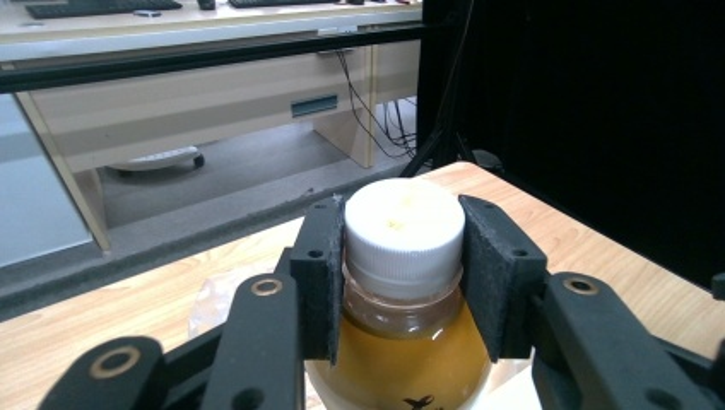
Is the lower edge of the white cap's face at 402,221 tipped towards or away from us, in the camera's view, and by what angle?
51 deg towards

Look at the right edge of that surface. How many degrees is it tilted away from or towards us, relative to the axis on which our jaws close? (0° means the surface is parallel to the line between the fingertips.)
2 deg away

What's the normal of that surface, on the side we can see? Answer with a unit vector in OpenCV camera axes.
[0.03, -0.80, -0.60]

